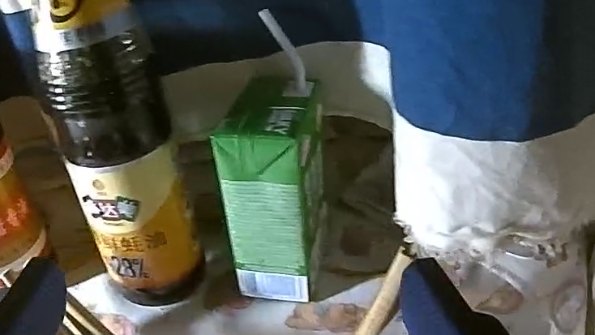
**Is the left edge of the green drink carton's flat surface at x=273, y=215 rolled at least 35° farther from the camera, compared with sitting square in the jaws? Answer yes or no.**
no

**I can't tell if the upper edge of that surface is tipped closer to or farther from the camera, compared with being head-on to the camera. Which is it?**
closer to the camera

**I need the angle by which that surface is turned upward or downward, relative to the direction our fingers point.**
downward by 16°

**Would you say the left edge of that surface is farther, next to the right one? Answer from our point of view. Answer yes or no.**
yes

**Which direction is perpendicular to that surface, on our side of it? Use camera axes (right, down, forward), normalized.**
x=-0.18, y=0.55, z=-0.81

